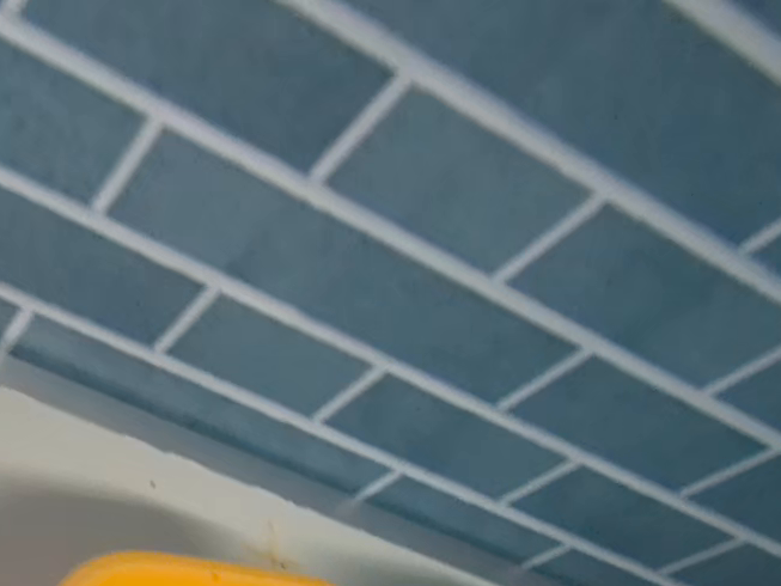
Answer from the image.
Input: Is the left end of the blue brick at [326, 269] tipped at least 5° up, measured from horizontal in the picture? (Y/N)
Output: Y
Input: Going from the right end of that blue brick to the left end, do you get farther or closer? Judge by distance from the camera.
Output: Closer.
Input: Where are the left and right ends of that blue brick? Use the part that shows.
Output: [134, 165] and [539, 384]
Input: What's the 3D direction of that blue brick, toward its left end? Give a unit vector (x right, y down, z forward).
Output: x=-0.68, y=-0.43, z=-0.59
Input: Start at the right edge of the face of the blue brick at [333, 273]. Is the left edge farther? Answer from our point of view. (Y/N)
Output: N
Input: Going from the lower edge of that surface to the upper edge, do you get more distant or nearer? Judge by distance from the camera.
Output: Nearer.
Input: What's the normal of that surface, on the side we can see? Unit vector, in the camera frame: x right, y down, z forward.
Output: x=0.16, y=0.70, z=-0.69
